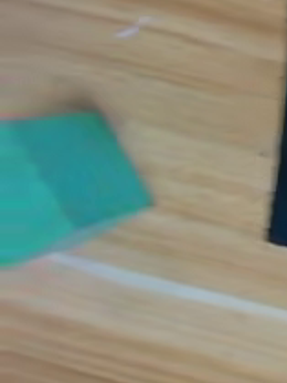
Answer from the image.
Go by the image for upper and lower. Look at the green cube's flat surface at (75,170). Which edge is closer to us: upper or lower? The lower edge.
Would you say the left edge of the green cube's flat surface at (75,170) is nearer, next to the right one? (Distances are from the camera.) Yes.
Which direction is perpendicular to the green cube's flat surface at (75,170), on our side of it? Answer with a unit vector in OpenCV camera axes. (0.66, -0.41, -0.63)
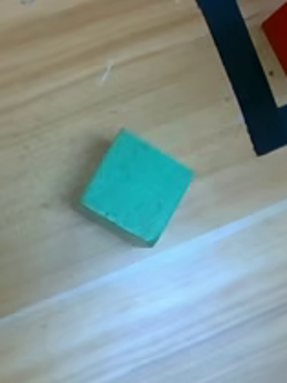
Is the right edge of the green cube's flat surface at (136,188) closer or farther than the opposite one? Farther.
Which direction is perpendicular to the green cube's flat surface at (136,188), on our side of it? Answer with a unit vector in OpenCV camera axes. (0.18, -0.10, -0.98)
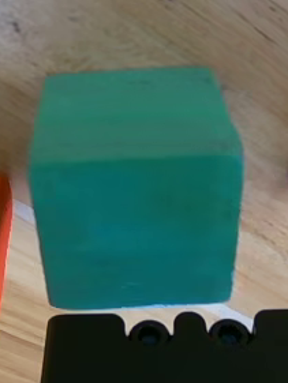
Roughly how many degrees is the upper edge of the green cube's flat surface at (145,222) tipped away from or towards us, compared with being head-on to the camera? Towards us by 39 deg.
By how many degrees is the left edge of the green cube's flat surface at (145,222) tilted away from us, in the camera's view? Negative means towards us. -5
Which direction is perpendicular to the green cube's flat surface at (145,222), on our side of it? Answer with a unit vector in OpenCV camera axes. (0.07, 0.58, -0.81)
